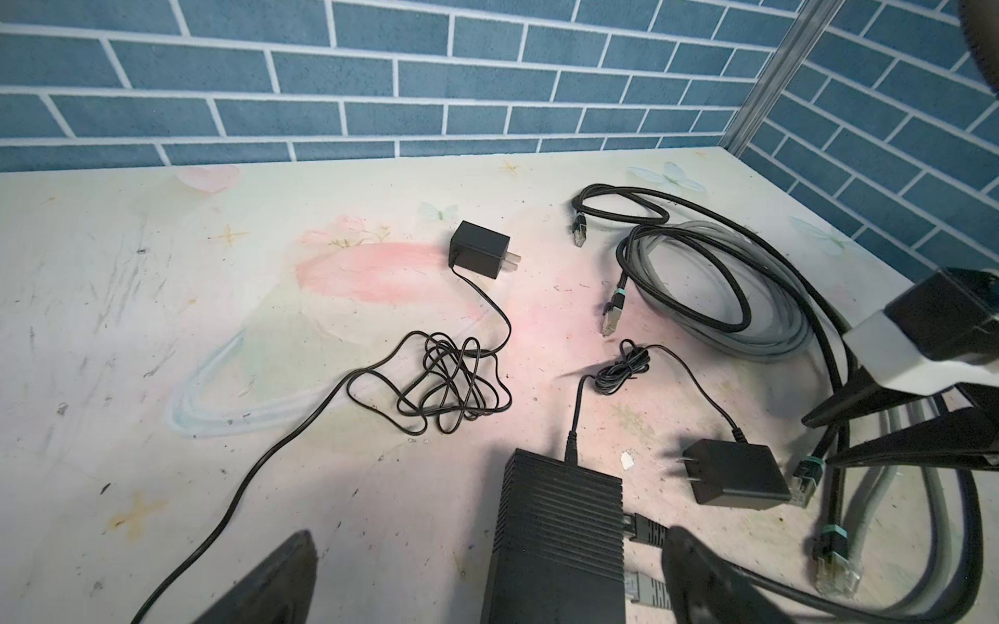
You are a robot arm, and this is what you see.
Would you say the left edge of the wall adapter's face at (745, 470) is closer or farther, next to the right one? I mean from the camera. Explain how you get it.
Normal (right, down, forward): (0.18, -0.68, -0.71)
Result: closer
